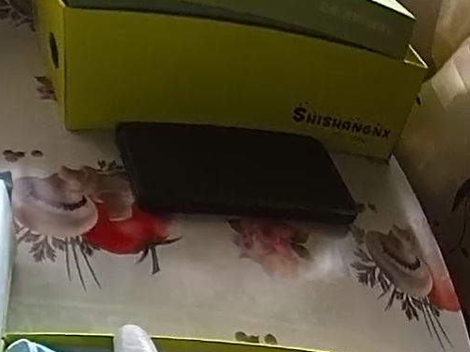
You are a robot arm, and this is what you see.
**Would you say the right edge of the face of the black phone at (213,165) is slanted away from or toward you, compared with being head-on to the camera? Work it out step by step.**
Normal (right, down, forward): [0.28, -0.71, -0.65]
Result: Away.

